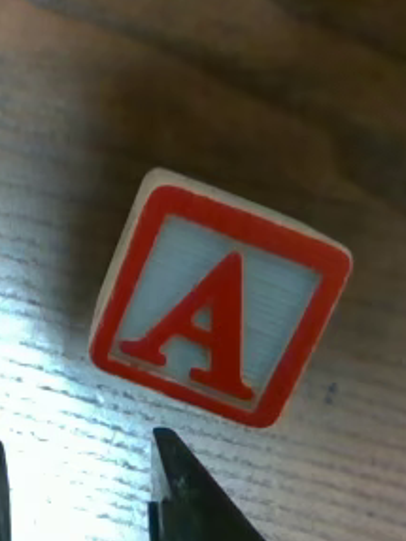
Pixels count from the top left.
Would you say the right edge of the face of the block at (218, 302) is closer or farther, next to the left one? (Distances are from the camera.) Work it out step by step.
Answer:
Normal (right, down, forward): (0.13, 0.21, -0.97)
Result: farther
